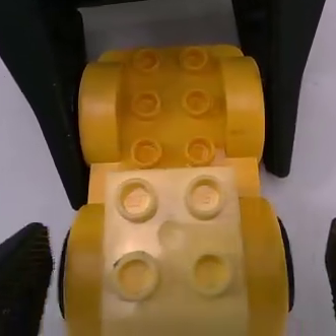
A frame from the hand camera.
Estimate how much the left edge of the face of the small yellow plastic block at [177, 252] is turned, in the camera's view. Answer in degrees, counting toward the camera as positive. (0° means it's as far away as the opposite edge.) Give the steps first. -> Normal (right, down, forward): (-0.09, -0.19, -0.98)
Result: -4
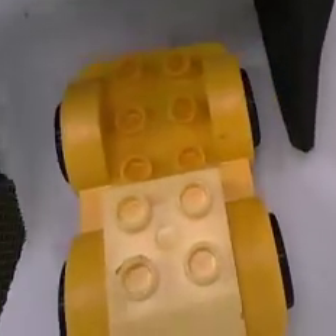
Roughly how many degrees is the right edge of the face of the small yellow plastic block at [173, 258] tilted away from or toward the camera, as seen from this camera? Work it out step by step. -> Normal (right, down, forward): (-0.08, -0.26, -0.96)
Result: 4° toward.
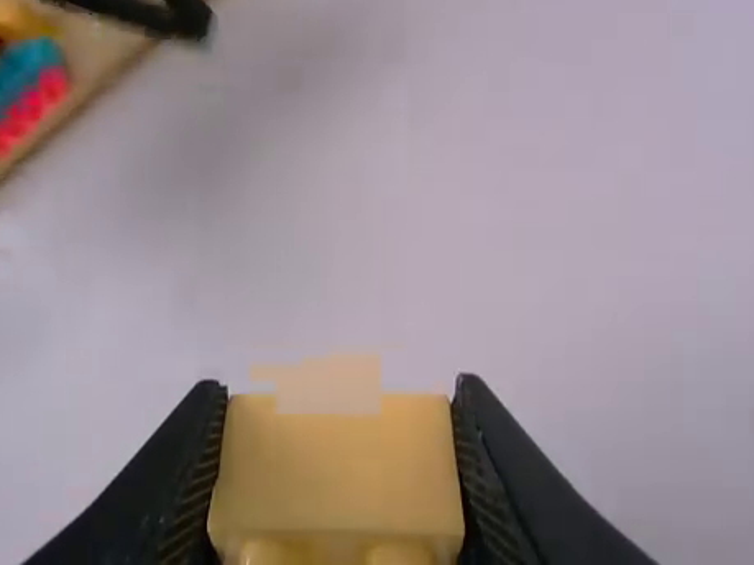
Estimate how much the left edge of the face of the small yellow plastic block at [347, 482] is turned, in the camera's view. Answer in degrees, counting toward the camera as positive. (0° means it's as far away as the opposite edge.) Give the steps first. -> Normal (right, down, forward): (-0.05, -0.57, -0.82)
Result: -5
